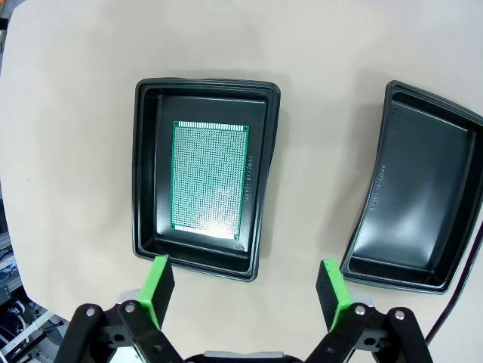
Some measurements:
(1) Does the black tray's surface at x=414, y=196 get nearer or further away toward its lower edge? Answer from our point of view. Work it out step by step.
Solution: Normal (right, down, forward): x=-0.20, y=0.18, z=-0.96
Result: further away
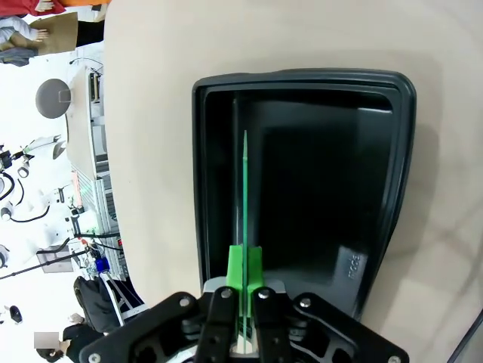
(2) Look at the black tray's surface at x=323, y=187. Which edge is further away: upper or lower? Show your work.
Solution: Normal (right, down, forward): x=-0.73, y=0.19, z=-0.66
Result: the lower edge
